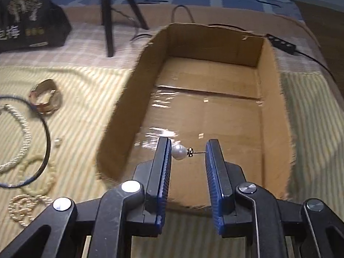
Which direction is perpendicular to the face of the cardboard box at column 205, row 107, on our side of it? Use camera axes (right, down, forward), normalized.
[-0.03, -0.56, -0.83]
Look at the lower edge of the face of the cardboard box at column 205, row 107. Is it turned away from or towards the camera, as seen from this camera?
towards the camera
